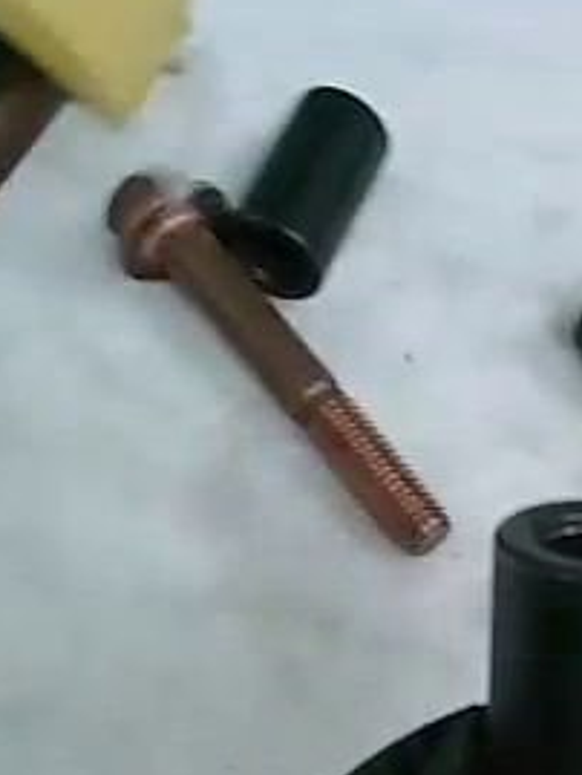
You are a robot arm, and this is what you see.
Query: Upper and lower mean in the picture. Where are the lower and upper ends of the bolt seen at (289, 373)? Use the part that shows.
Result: (440, 542) and (120, 183)
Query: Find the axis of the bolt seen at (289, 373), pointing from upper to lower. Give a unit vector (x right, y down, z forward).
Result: [0.58, 0.68, -0.45]
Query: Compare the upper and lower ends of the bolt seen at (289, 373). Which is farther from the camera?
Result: The upper end
